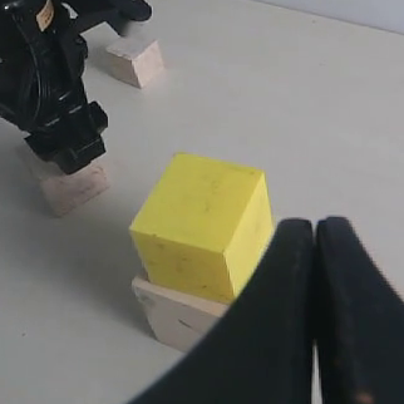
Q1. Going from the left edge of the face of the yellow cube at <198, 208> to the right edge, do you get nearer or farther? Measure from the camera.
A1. nearer

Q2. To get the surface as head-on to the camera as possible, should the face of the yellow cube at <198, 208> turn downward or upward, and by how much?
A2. turn it 36° down

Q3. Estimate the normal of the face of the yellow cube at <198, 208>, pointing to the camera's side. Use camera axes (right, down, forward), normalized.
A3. [-0.20, -0.58, -0.79]

